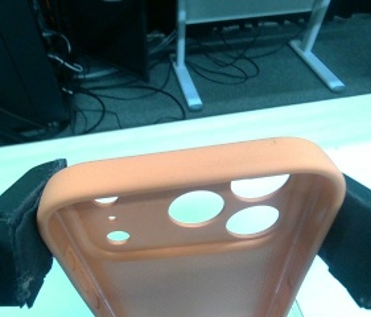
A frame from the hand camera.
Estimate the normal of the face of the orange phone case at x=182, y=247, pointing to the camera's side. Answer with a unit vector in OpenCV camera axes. x=0.09, y=0.63, z=-0.77
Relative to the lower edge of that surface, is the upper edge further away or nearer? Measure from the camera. nearer
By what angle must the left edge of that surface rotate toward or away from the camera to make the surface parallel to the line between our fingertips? turn it away from the camera by 1°
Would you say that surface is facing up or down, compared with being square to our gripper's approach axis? down
